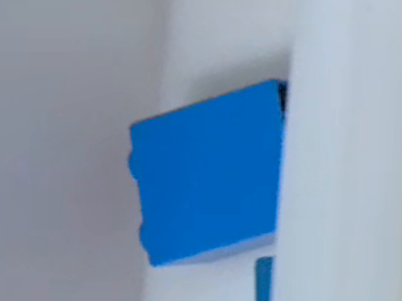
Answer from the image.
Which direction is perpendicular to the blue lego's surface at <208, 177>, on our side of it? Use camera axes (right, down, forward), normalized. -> (-0.69, -0.01, -0.73)
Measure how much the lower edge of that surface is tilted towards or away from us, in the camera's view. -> 1° away from us
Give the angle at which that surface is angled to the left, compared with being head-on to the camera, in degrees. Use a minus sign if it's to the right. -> 43
